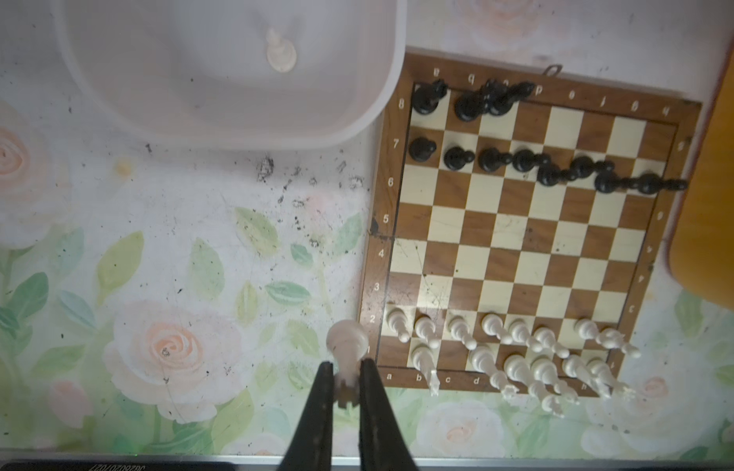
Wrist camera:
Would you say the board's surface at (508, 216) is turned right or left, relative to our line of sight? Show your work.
Normal (right, down, forward): x=0.14, y=0.21, z=-0.97
Result: Right.
